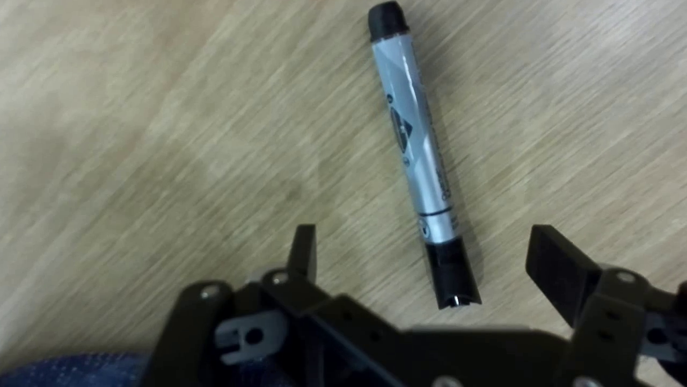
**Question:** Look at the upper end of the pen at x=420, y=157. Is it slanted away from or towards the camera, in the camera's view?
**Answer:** towards

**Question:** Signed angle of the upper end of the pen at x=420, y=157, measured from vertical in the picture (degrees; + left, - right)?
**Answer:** 15

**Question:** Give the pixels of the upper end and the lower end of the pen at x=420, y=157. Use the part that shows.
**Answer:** x=380, y=3 and x=460, y=306

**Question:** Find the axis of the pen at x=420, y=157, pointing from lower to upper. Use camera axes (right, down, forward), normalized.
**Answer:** [-0.30, -0.93, -0.22]

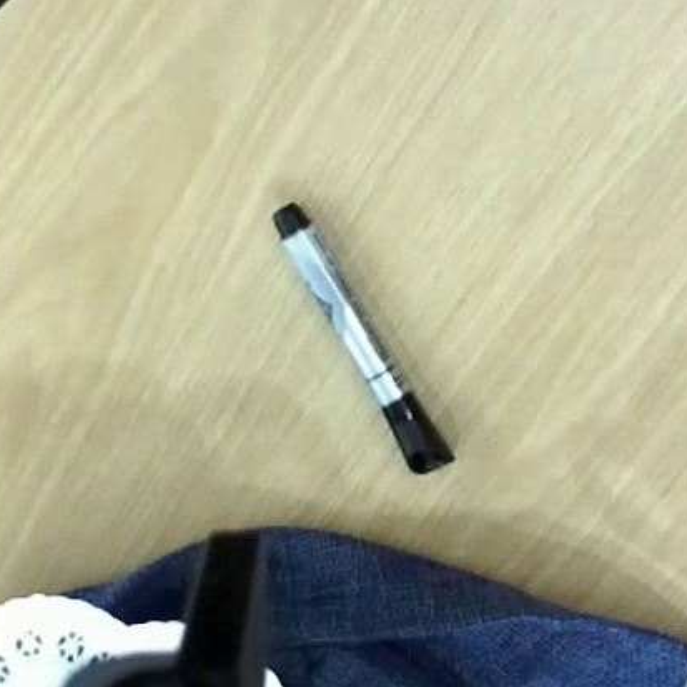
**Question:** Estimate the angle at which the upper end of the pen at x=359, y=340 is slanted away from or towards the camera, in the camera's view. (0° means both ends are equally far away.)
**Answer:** towards by 5 degrees

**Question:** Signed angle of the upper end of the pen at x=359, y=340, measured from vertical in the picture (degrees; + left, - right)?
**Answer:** 31

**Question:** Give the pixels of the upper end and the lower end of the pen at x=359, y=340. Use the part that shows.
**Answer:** x=280, y=209 and x=437, y=469

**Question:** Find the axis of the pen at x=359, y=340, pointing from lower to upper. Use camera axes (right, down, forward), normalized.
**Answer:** [-0.52, -0.85, -0.08]

